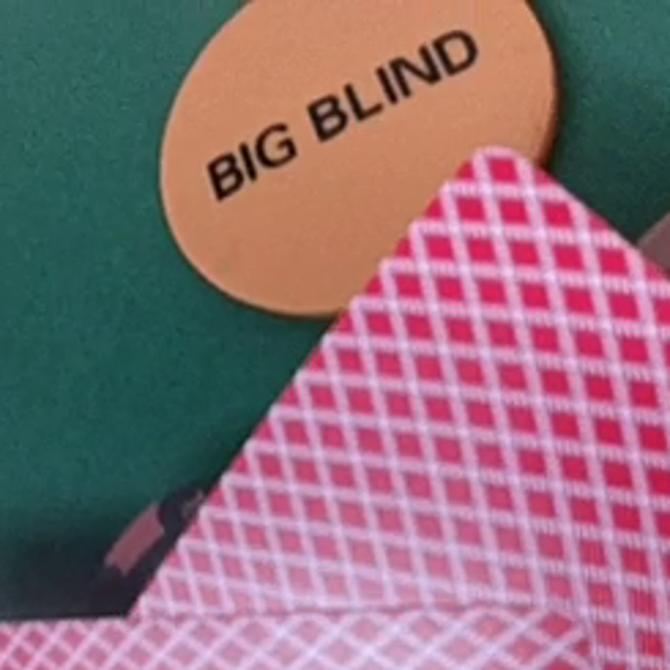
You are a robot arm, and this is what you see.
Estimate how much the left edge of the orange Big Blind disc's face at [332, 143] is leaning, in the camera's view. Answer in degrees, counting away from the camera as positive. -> 27
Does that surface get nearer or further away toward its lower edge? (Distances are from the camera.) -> Nearer
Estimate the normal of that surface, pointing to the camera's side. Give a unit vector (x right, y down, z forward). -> x=-0.41, y=-0.27, z=-0.87
